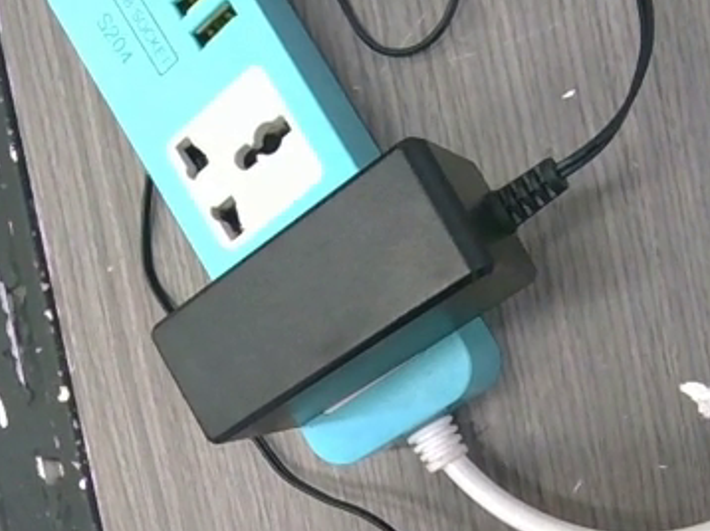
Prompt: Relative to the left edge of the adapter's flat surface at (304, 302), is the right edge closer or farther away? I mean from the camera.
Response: Closer

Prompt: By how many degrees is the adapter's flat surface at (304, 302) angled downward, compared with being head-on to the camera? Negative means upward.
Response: -5

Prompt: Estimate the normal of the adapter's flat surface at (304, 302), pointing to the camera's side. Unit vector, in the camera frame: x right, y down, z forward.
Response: (-0.40, -0.12, -0.91)

